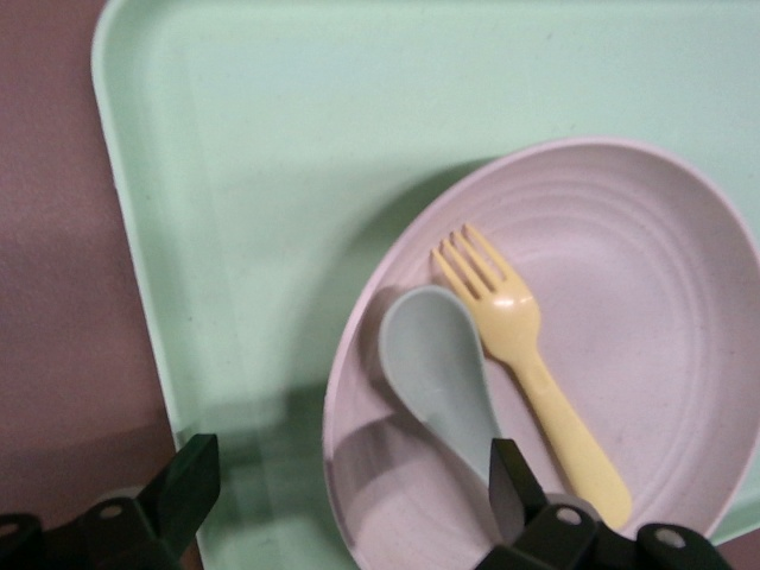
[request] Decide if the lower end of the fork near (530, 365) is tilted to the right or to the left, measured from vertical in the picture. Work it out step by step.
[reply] Ends: lower (617, 527); upper (456, 229)
Result: to the right
